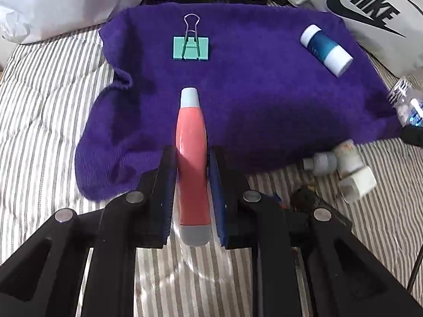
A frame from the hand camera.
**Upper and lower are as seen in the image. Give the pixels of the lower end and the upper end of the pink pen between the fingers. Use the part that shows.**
(193, 246) and (191, 87)

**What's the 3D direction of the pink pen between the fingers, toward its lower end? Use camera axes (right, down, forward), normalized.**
(0.04, 0.98, -0.20)

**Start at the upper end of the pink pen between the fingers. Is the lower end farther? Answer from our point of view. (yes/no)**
no

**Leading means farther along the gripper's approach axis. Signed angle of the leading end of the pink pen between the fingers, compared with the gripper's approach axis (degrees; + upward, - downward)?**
47

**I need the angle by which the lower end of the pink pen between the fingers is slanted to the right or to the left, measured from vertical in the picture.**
1° right

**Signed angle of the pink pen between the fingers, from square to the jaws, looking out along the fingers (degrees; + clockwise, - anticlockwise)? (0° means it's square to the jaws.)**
-1

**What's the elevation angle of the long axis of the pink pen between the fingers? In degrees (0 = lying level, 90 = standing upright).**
9°

